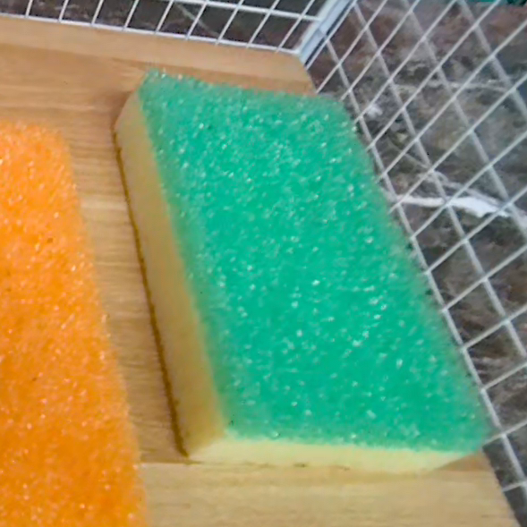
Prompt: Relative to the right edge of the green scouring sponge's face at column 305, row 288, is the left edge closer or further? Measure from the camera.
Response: Closer

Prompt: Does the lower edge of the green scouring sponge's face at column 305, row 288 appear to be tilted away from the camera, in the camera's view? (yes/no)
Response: No

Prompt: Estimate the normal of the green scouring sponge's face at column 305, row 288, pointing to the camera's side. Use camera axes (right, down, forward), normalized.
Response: (0.53, -0.62, -0.58)

